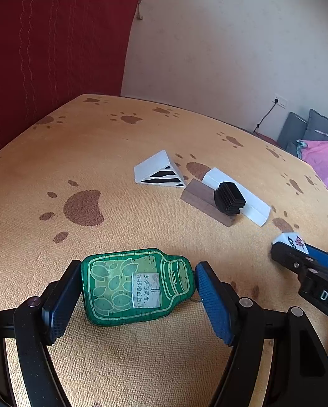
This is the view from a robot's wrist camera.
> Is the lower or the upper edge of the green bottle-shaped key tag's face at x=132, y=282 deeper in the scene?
the upper edge
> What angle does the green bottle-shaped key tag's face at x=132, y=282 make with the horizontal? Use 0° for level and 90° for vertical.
13 deg
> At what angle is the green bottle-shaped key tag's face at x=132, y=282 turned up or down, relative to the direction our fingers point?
up by 45 deg
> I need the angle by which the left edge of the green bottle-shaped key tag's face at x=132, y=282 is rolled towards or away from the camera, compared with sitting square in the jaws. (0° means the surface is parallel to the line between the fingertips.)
towards the camera by 5 deg
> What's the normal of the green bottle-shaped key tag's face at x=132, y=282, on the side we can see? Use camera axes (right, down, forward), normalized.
(0.21, -0.53, -0.82)
